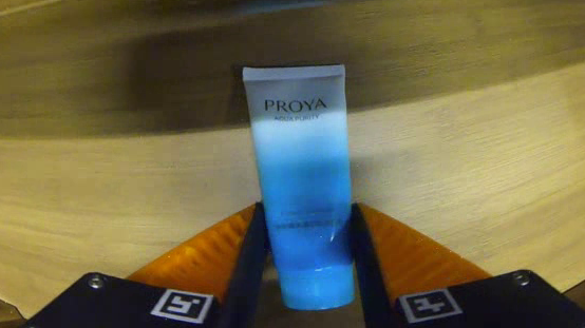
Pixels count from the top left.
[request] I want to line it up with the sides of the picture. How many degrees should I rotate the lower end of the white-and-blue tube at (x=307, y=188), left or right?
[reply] turn it left by 5°
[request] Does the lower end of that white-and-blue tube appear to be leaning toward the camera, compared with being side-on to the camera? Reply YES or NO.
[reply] NO
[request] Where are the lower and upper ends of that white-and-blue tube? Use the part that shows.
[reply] (x=317, y=310) and (x=298, y=64)
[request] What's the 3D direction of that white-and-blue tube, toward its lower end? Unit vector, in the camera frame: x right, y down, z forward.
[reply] x=0.06, y=0.99, z=0.08
